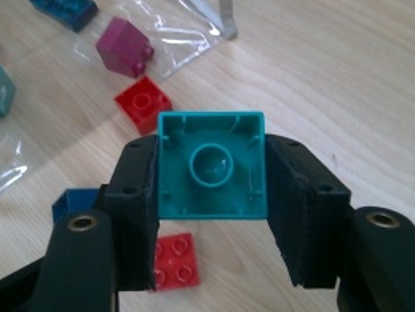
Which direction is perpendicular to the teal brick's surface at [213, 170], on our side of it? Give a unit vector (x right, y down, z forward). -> (0.02, -0.15, -0.99)
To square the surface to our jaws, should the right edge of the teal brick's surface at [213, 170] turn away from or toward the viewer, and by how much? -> turn it 3° away from the viewer
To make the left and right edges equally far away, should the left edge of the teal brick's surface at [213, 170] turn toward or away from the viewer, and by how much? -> turn it 2° away from the viewer
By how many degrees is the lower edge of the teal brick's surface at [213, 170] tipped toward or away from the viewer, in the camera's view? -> 6° toward the viewer
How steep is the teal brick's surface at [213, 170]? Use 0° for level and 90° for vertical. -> 12°
